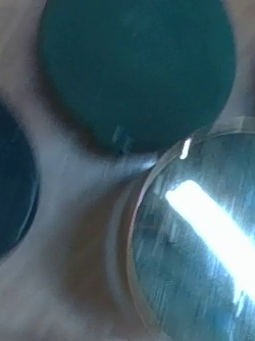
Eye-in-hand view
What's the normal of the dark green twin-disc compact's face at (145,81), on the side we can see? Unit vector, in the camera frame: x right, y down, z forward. (0.08, -0.12, -0.99)
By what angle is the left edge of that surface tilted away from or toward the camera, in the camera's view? toward the camera by 6 deg
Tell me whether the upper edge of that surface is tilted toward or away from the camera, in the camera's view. away from the camera
